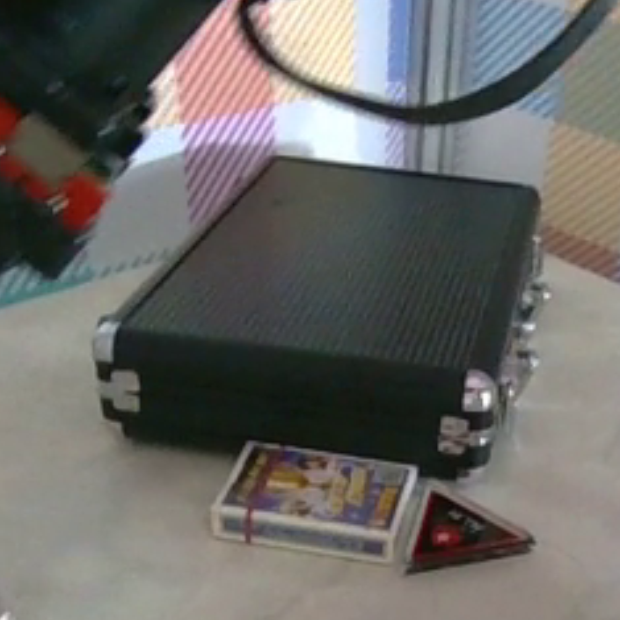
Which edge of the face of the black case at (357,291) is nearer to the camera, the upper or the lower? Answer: lower
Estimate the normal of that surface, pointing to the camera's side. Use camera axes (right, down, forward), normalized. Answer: [0.01, -0.89, -0.45]
